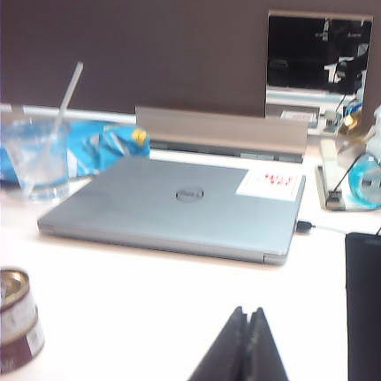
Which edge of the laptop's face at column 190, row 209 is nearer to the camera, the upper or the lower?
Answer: lower
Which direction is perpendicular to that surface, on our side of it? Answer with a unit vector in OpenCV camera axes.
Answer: [-0.05, -0.88, -0.47]
